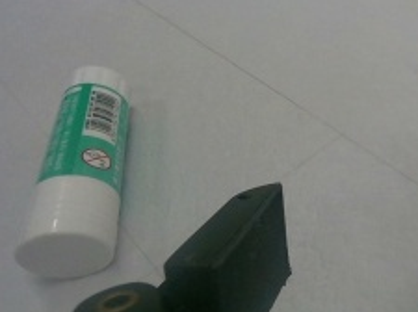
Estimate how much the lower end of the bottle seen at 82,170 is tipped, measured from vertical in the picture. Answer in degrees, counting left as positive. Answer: 11
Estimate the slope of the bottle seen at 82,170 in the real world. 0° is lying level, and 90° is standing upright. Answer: 1 deg.
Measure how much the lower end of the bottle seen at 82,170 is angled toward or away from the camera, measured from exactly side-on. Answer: Toward by 45 deg.
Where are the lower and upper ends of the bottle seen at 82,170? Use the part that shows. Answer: 62,277 and 101,67
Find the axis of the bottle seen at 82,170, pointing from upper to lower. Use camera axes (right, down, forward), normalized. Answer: [0.04, 0.70, -0.71]
